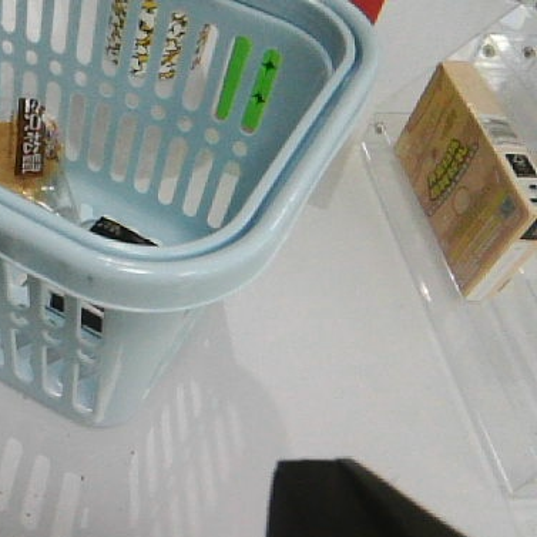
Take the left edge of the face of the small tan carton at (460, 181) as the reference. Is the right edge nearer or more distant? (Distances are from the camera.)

nearer

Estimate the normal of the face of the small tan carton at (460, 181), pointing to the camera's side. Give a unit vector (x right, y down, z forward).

x=-0.93, y=-0.03, z=-0.36

